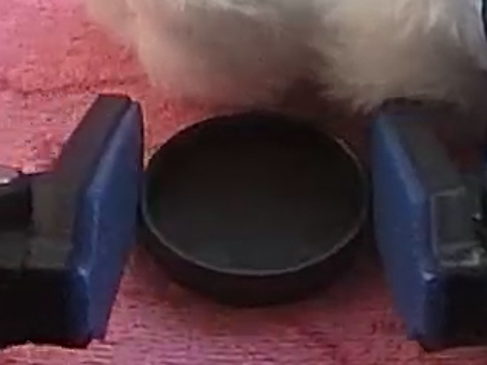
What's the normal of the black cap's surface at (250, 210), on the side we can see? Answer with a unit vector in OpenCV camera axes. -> x=0.03, y=-0.69, z=-0.73
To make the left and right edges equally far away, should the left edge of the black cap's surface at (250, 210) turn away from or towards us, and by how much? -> turn it away from us by 3°
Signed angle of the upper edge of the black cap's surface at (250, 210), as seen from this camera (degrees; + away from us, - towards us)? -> 42
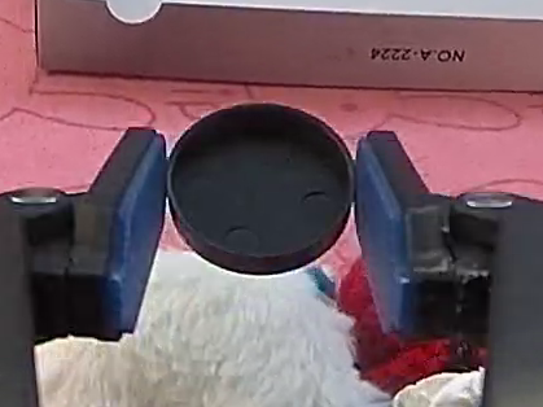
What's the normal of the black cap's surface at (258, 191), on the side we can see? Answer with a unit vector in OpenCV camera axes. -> x=-0.05, y=-0.51, z=-0.86
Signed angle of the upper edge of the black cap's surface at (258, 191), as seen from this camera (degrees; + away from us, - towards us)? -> 32
